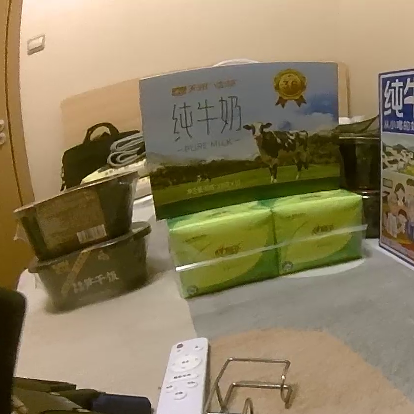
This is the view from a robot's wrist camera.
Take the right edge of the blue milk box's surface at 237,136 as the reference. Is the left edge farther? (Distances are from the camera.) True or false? false
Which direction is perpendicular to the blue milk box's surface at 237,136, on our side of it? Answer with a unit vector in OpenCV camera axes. (0.09, 0.18, -0.98)
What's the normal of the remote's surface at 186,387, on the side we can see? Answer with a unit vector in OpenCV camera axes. (-0.18, -0.98, -0.13)
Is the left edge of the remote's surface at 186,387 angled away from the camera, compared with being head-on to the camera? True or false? true
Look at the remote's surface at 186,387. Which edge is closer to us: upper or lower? lower
